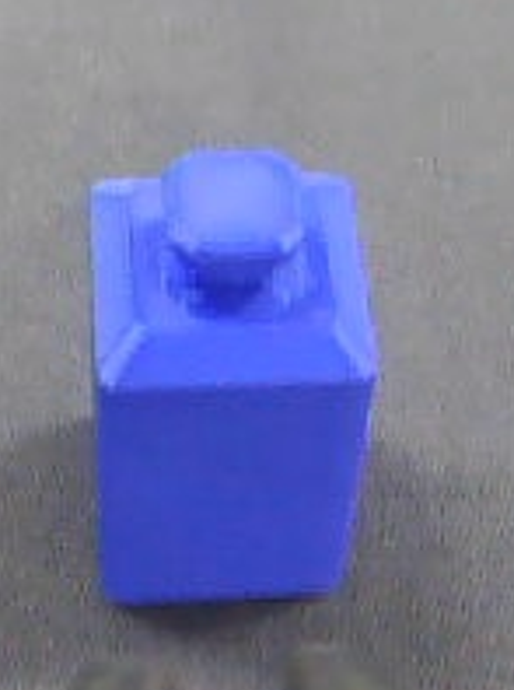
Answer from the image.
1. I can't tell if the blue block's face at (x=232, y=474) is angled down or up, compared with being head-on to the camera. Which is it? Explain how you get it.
Normal (right, down, forward): (0.07, 0.77, -0.64)
Result: Down.
